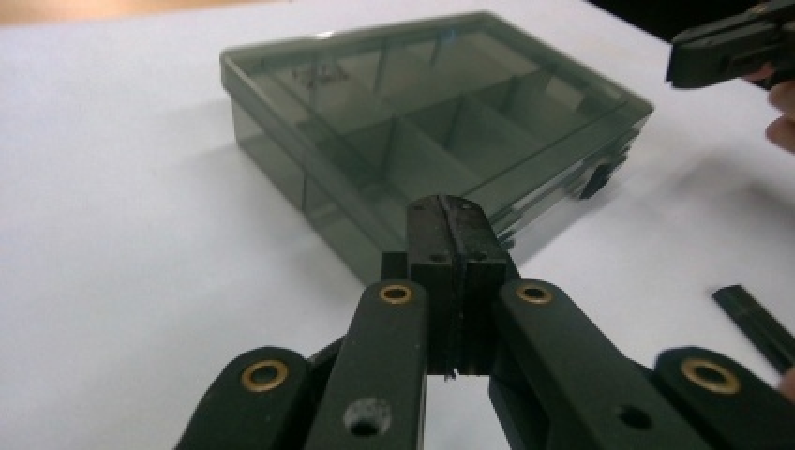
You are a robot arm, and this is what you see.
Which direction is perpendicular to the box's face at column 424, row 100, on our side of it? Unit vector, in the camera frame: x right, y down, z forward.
(0.20, -0.68, -0.70)
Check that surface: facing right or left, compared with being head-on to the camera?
Right.
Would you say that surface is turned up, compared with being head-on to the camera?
Yes.
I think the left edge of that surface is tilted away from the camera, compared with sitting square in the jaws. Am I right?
No.
